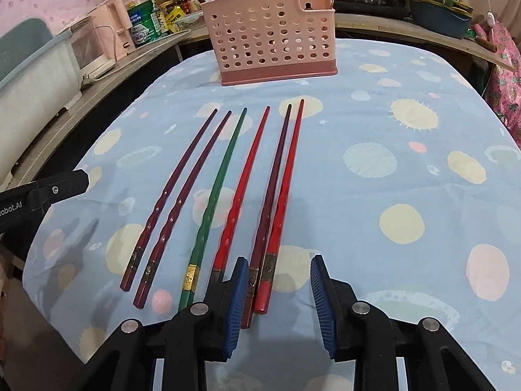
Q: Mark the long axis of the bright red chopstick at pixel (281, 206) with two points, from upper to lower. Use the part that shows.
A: (302, 99) and (259, 314)
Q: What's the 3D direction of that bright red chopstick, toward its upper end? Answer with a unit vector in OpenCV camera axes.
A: (0.21, -0.78, 0.59)
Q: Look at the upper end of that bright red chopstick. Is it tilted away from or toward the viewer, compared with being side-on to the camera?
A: Away.
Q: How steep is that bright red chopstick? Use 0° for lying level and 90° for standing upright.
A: 1°.
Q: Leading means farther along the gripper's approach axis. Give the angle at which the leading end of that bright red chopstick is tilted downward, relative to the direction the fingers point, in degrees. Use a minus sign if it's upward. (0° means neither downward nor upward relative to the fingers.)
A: -40
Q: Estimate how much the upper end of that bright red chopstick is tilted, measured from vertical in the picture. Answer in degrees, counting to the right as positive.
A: 11
